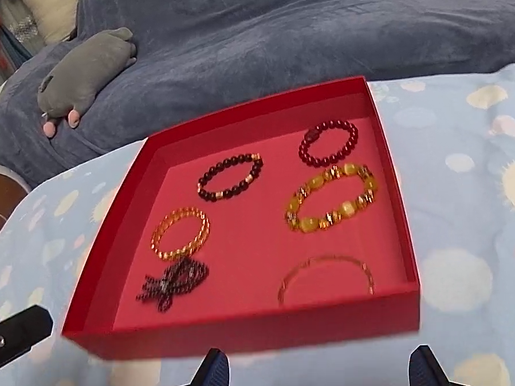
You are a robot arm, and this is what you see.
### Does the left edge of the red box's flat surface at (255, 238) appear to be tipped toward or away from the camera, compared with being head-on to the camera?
Away from the camera.

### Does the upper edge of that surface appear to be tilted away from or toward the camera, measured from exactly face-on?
Away from the camera.

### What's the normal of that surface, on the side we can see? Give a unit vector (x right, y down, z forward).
x=-0.36, y=-0.71, z=-0.60

